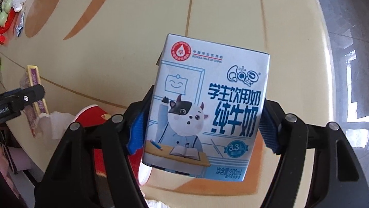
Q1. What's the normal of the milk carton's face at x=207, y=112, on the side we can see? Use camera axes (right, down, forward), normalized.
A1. (-0.09, 0.11, -0.99)

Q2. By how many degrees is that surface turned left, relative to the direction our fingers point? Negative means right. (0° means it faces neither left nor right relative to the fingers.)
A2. -2

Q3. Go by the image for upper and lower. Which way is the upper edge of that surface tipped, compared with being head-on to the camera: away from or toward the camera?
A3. toward

